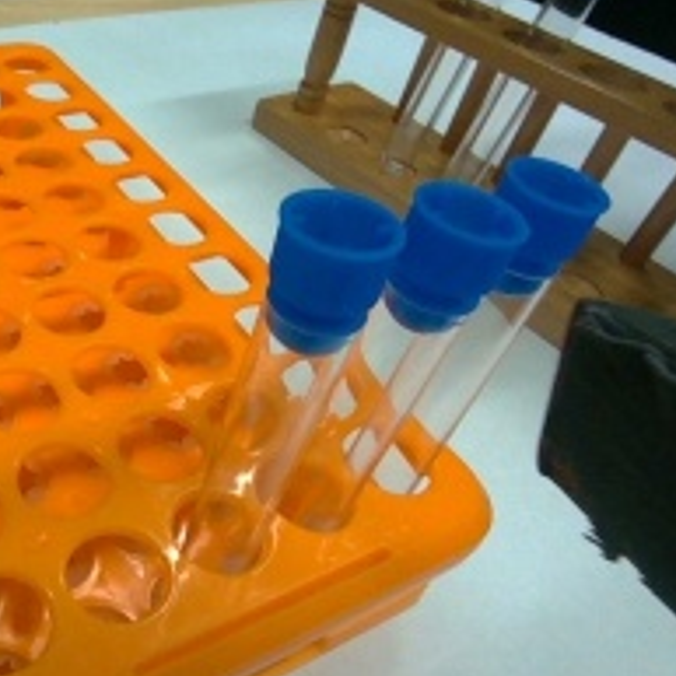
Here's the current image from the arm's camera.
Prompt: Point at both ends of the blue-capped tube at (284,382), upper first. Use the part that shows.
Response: (356,194) and (211,571)

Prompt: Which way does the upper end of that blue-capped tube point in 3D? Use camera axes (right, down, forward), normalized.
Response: (0.29, -0.70, -0.65)

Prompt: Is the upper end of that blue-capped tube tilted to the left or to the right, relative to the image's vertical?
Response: right

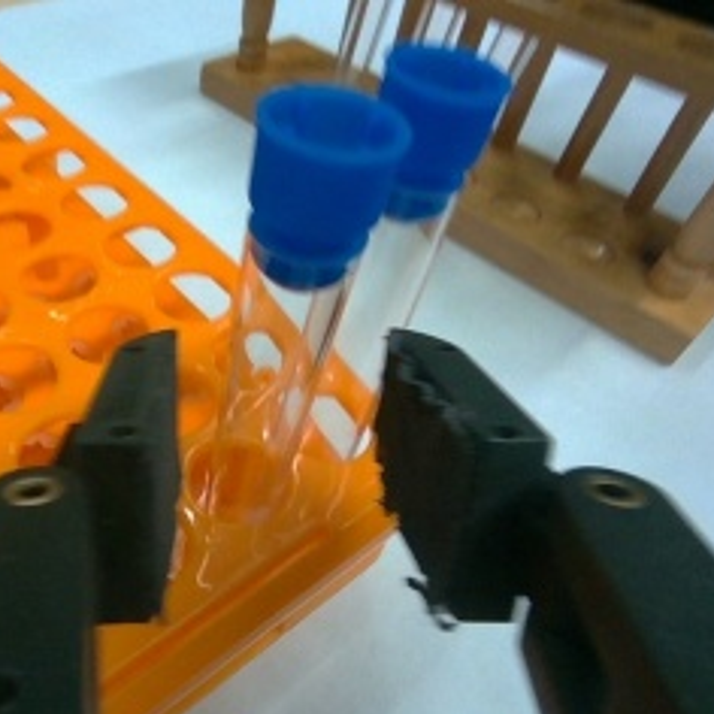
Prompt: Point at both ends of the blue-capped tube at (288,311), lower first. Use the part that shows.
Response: (234,519) and (344,89)

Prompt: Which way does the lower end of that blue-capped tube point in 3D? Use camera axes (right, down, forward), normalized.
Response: (-0.25, 0.62, 0.75)

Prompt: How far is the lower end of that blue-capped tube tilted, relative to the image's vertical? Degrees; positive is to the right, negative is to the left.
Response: -14

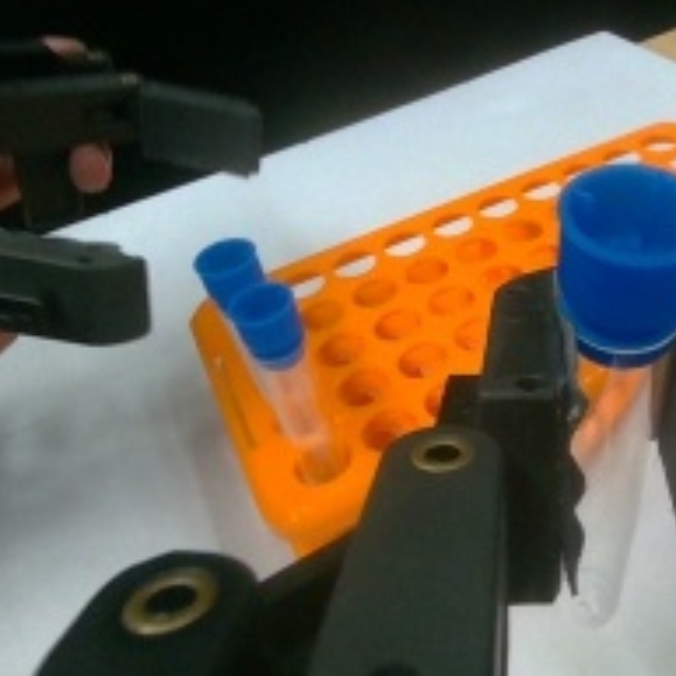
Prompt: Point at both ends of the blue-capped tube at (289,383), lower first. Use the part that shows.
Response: (326,480) and (252,286)

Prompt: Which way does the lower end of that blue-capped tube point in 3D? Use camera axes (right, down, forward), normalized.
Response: (0.19, 0.67, 0.72)

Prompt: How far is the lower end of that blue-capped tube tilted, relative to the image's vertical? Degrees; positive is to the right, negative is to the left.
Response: 21

